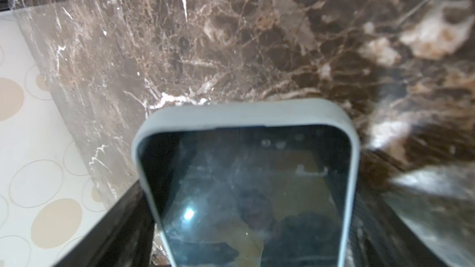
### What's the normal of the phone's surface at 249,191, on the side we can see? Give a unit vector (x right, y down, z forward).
(-0.11, 0.62, -0.78)

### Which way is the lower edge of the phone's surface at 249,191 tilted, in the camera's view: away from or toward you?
Away

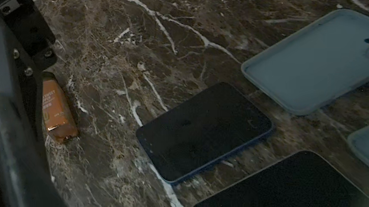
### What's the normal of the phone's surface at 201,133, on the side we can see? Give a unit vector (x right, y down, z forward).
(-0.20, -0.47, -0.86)

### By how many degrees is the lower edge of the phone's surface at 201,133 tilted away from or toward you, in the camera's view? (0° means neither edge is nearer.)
25 degrees toward

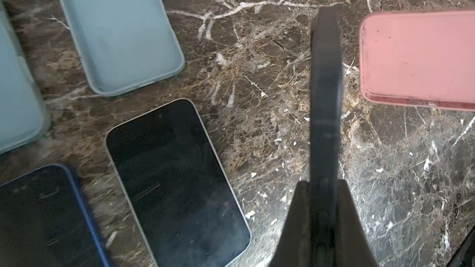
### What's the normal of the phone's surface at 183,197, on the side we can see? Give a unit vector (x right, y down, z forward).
(0.04, 0.01, -1.00)

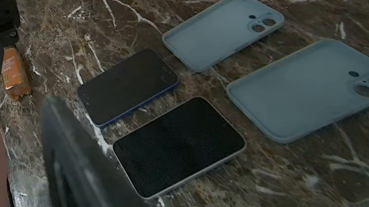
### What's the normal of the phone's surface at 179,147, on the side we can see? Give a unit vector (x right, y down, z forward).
(-0.11, -0.47, -0.87)

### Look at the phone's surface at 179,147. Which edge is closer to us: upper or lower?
Lower

